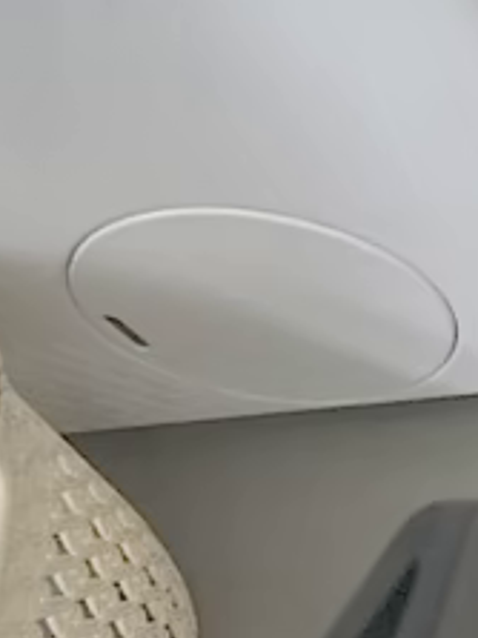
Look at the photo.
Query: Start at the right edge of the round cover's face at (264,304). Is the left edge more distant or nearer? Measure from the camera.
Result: More distant
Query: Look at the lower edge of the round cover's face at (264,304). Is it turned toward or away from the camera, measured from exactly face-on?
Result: Away
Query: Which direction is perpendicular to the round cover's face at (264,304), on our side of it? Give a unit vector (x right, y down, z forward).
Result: [-0.18, 0.86, -0.48]
